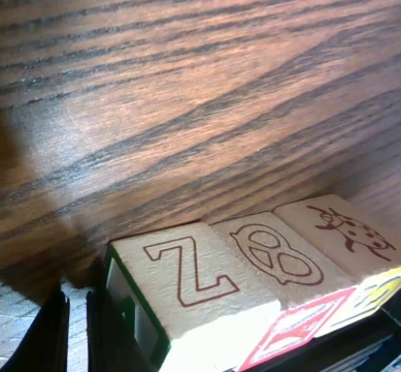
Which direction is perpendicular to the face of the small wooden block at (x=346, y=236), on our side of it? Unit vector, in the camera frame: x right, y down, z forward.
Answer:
x=0.27, y=-0.80, z=-0.53
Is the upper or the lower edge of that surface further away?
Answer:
The upper edge
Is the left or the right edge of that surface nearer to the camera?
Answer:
The left edge
